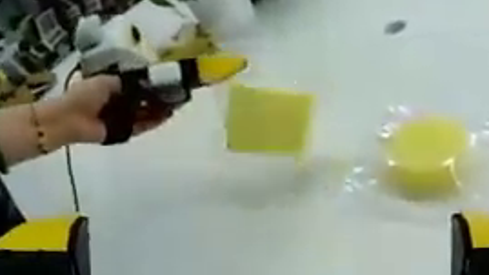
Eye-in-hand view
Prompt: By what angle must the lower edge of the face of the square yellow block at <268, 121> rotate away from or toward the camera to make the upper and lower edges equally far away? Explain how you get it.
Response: Normal (right, down, forward): x=-0.12, y=0.08, z=-0.99
Result: turn it 2 deg toward the camera

